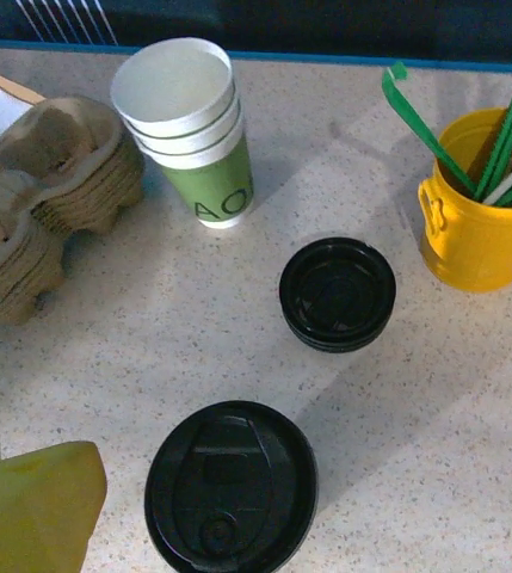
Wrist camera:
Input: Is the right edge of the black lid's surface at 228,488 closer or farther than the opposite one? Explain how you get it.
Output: Normal (right, down, forward): [-0.24, -0.47, -0.85]
Result: Closer.
